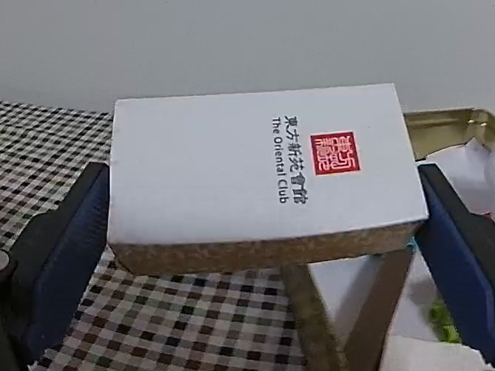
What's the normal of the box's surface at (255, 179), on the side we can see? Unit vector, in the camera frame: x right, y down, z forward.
[-0.03, -0.34, -0.94]
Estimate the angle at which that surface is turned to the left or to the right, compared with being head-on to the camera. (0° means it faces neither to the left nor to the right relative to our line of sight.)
To the left by 1°.
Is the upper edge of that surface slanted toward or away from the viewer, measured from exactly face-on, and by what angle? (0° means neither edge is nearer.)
Away from the viewer by 21°.
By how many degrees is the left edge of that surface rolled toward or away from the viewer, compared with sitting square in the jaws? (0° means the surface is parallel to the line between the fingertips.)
0°.
